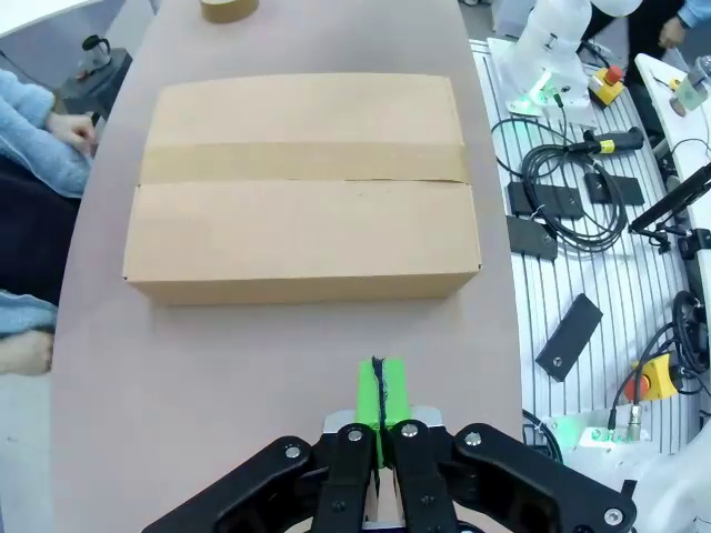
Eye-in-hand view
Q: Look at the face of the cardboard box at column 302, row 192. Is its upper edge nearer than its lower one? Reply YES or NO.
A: NO
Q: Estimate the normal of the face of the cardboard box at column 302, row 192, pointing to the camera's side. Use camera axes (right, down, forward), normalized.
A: (0.05, -0.32, -0.95)
